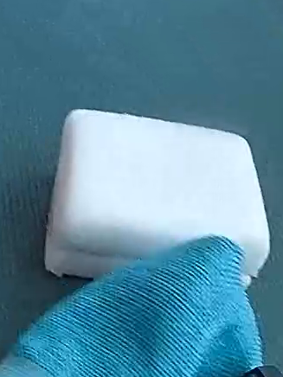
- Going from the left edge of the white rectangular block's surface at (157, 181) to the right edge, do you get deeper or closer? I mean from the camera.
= deeper
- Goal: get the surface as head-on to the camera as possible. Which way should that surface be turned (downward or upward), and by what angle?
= turn it down by 40°
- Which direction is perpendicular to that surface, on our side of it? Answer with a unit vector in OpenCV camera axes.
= (0.28, -0.60, -0.75)
